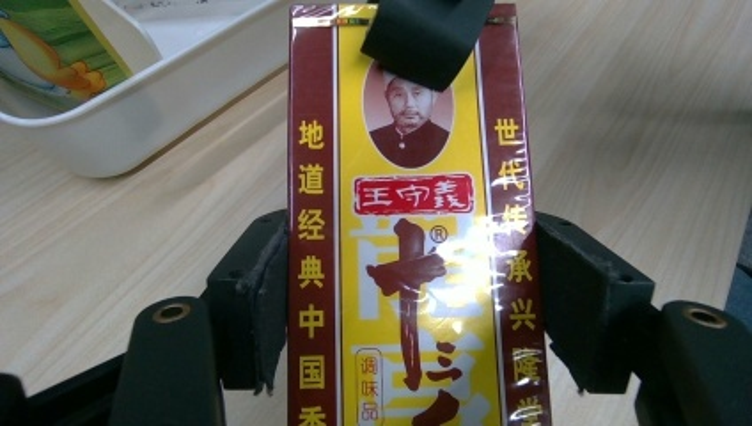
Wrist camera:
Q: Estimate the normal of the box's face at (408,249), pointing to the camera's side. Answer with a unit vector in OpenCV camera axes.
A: [0.04, -0.17, -0.98]
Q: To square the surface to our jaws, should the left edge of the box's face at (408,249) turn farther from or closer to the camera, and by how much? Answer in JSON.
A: {"turn": "farther", "degrees": 2}
